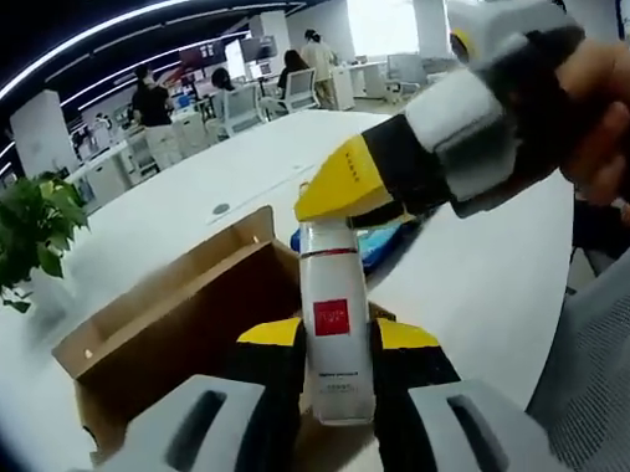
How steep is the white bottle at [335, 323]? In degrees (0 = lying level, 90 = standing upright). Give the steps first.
Ends: upper [327, 219]; lower [346, 425]
Axis, lower to upper (right, down, forward): (-0.05, -0.94, 0.33)
Up: (-0.21, -0.76, -0.62)
Result: 31°
